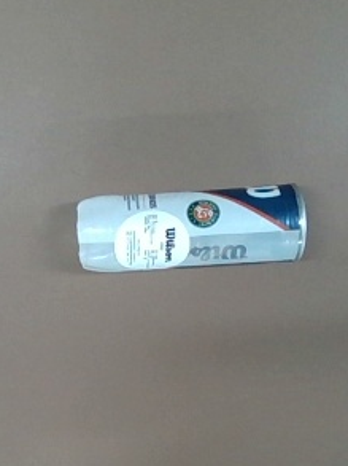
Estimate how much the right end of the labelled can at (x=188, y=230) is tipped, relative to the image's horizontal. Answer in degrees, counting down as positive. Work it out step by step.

Ends: right (x=306, y=227); left (x=77, y=233)
Result: -2

